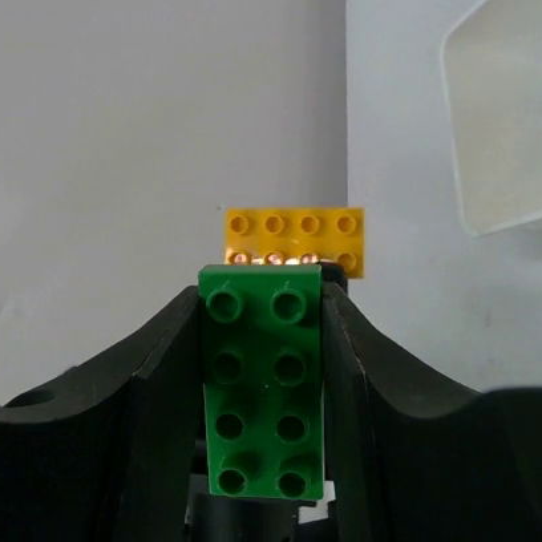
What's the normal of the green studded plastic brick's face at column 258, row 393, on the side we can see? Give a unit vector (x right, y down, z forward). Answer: (-0.10, 0.15, -0.98)
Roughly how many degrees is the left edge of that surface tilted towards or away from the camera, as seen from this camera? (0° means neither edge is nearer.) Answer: Away by 8 degrees.
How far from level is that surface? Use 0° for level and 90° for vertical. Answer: 68 degrees.
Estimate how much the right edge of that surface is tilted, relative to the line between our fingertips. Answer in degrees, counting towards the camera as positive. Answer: 4
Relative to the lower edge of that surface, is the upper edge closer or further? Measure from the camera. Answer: Closer.
